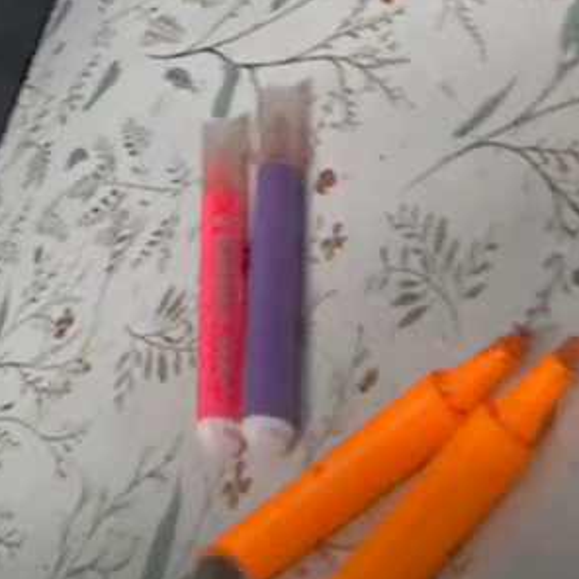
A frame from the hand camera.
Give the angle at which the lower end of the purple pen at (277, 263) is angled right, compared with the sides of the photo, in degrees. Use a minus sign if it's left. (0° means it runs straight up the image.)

-2

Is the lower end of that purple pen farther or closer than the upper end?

Closer

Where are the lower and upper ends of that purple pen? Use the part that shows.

(270, 454) and (283, 84)

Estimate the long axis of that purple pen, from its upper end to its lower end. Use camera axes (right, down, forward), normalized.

x=-0.04, y=0.78, z=-0.62

